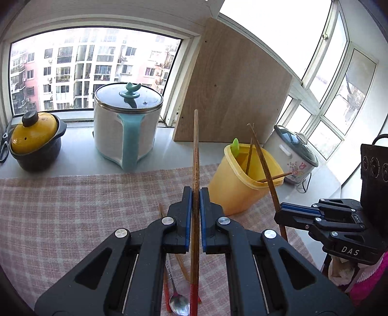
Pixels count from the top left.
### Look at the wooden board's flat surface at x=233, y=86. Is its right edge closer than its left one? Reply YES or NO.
NO

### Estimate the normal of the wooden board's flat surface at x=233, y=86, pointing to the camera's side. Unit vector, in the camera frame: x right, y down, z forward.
(0.44, 0.59, -0.68)

